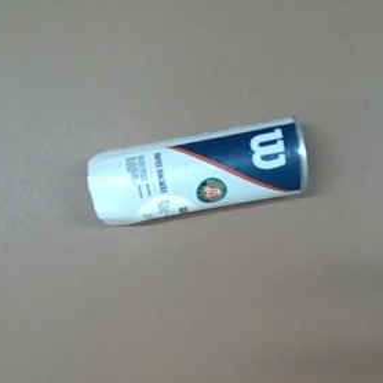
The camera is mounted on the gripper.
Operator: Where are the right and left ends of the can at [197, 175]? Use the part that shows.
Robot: [306, 152] and [91, 198]
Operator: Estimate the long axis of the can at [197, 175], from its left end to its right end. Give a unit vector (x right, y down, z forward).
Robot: (0.98, -0.20, -0.04)
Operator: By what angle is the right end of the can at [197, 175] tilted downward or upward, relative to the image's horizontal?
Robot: Up by 12 degrees.
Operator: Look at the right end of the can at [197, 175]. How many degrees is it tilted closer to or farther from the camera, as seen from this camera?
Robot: Closer by 2 degrees.
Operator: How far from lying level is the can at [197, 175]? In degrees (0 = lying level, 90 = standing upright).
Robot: 0 degrees.
